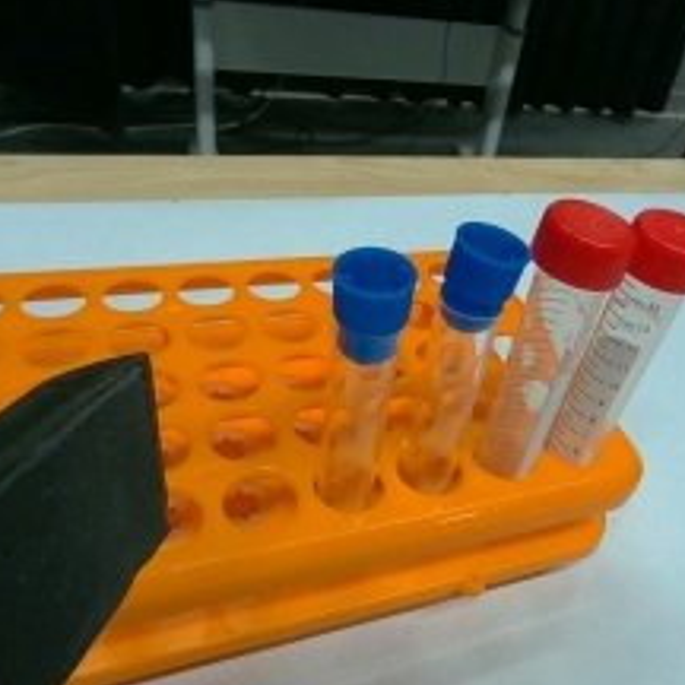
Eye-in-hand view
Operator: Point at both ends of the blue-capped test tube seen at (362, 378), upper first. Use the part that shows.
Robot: (380, 248) and (343, 509)
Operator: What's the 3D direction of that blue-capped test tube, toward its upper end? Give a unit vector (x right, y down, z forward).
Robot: (0.08, -0.72, -0.69)
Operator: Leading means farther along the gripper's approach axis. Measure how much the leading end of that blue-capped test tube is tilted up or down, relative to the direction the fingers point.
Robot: Down by 63 degrees.
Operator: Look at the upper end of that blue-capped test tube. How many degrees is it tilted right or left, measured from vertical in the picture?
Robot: Right by 8 degrees.
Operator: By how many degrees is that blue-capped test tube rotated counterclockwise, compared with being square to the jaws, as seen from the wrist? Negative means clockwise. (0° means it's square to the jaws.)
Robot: -11
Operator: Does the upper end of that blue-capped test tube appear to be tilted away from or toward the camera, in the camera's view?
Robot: Toward.
